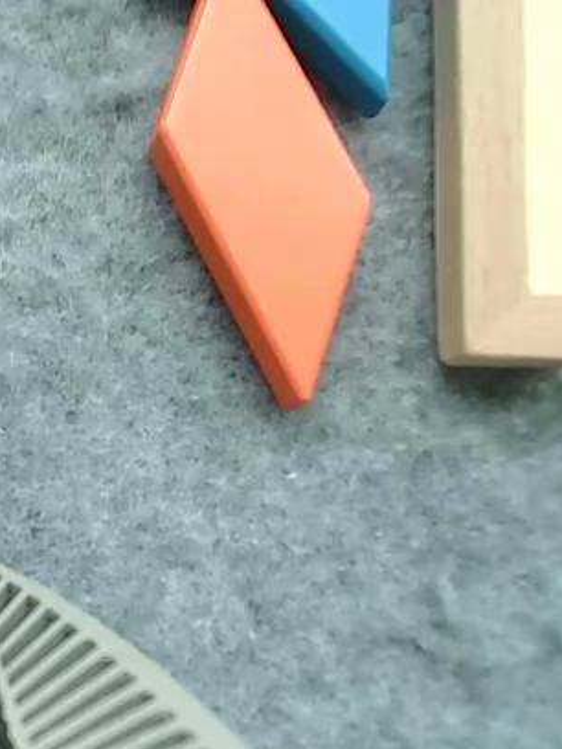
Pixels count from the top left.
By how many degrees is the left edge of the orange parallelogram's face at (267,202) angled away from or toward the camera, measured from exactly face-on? 15° toward
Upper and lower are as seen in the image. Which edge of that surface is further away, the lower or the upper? upper
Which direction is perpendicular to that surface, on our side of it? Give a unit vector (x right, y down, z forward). x=0.28, y=-0.16, z=-0.95
